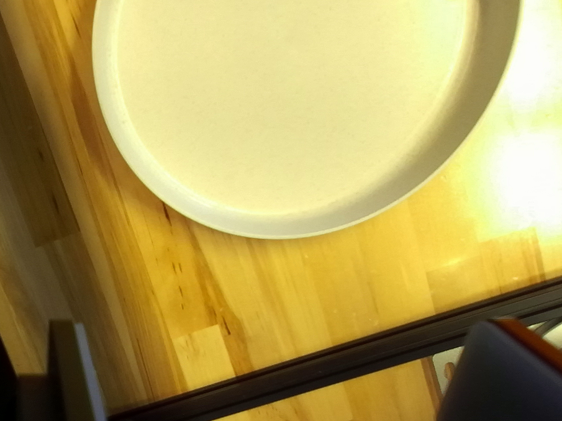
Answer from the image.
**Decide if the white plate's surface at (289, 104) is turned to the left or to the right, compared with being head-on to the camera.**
right

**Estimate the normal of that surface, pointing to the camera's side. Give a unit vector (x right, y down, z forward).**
[0.25, 0.08, -0.96]

